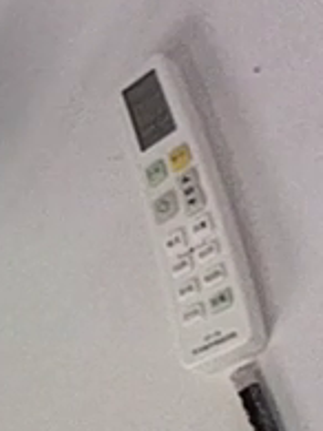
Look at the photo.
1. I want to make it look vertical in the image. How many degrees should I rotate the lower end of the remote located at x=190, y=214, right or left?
turn it left by 16°
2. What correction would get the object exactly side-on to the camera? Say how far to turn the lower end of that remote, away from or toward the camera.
turn it away from the camera by 30°
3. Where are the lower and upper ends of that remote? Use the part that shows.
x=225, y=371 and x=140, y=63
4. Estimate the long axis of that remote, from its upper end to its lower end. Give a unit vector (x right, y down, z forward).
x=0.24, y=0.84, z=-0.49
